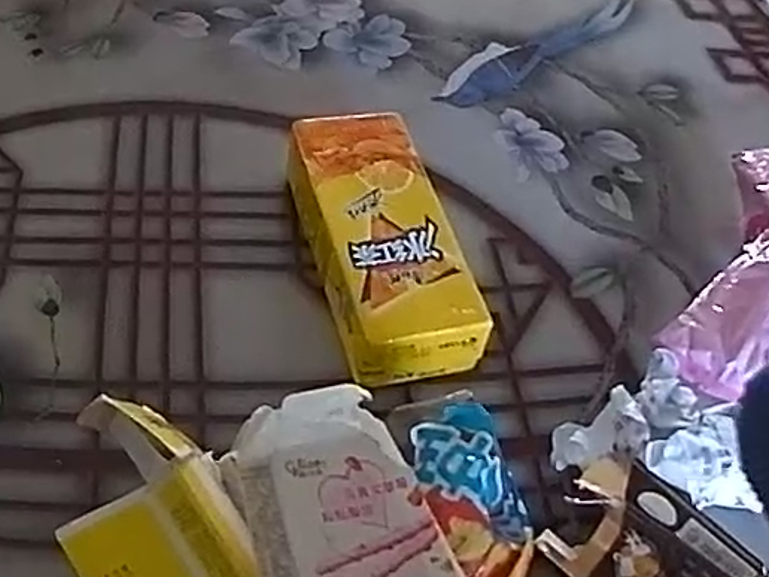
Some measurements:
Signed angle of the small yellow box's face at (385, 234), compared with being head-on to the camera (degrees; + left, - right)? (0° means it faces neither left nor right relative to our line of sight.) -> -13
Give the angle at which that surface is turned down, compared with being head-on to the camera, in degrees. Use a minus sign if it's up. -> -41
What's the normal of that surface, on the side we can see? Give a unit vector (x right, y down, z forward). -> (0.17, -0.61, -0.78)
